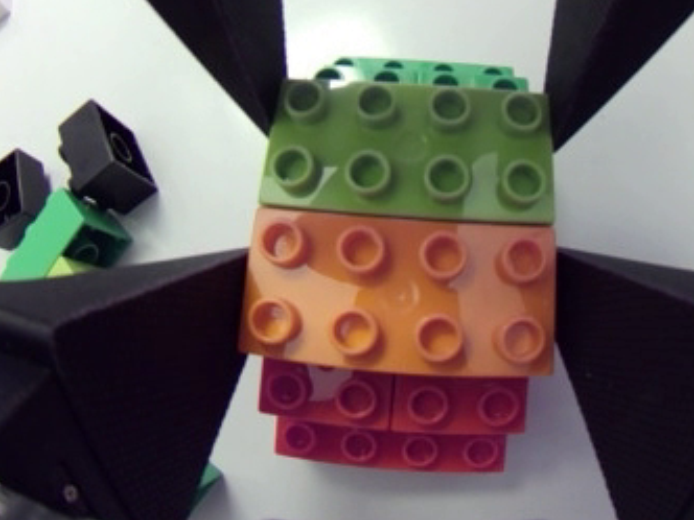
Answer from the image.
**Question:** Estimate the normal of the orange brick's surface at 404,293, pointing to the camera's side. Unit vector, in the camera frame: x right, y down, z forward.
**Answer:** (-0.15, -0.15, -0.98)

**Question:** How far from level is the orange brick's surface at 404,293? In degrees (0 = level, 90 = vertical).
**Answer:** 1°

